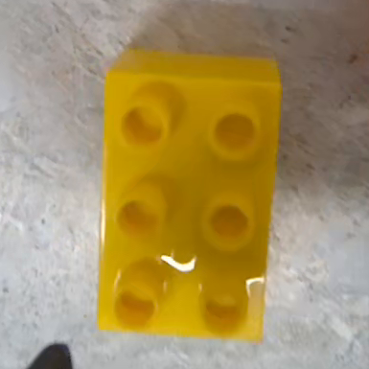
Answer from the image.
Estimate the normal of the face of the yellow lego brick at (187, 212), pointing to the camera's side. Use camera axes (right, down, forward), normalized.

[-0.13, 0.41, -0.90]

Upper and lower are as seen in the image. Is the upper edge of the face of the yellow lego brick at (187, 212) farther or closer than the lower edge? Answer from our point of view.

closer

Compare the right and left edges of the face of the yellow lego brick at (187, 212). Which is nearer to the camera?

right

